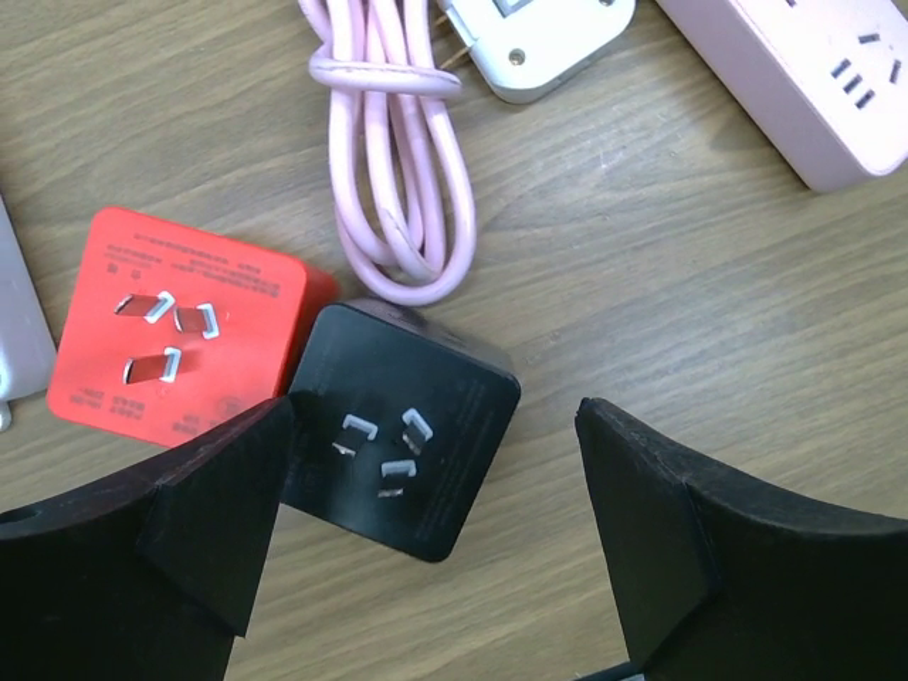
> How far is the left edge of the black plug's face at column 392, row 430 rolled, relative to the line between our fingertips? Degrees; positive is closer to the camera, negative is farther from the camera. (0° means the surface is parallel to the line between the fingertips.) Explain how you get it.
Normal (right, down, forward): x=0.00, y=0.07, z=-1.00
Line between the fingertips: x=1.00, y=-0.01, z=-0.01
Result: 0
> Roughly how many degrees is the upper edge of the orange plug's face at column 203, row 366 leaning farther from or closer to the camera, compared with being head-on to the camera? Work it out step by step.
Normal (right, down, forward): x=0.01, y=0.04, z=-1.00
Result: 5° closer
